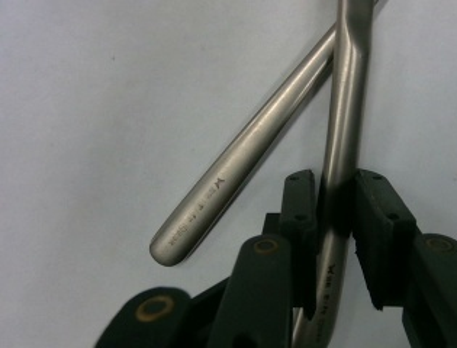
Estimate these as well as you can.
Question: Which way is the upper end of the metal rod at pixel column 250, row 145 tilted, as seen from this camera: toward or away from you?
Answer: Toward.

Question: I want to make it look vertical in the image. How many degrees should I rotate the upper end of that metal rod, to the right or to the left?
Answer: Turn it 38° left.

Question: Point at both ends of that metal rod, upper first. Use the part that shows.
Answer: column 340, row 31 and column 159, row 263

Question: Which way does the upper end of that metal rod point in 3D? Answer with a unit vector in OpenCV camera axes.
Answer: x=0.59, y=-0.77, z=-0.24

